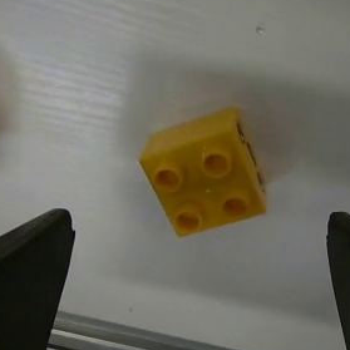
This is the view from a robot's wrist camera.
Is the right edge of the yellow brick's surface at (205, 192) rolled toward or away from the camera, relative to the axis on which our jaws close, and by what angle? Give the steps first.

Normal (right, down, forward): (-0.17, 0.45, -0.88)
Line between the fingertips: (1.00, 0.00, -0.09)
Result: 5 degrees toward

